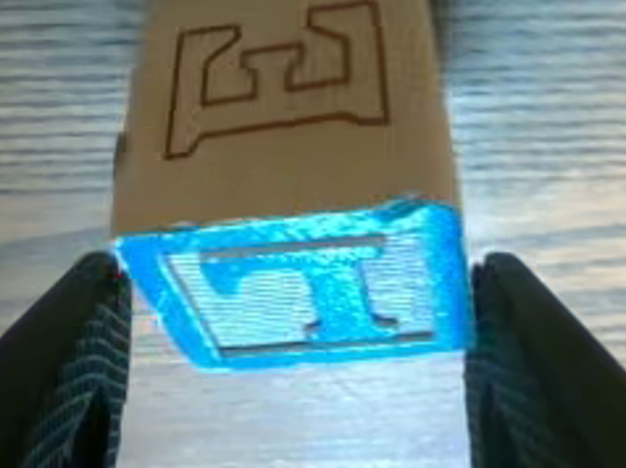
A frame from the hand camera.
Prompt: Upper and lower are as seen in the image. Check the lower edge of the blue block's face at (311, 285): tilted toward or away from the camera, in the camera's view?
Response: away

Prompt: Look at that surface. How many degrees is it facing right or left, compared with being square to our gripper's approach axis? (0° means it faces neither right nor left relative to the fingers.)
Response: left by 1°

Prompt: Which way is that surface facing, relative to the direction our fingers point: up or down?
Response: down

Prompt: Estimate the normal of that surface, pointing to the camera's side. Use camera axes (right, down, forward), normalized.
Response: (-0.01, 0.85, -0.52)

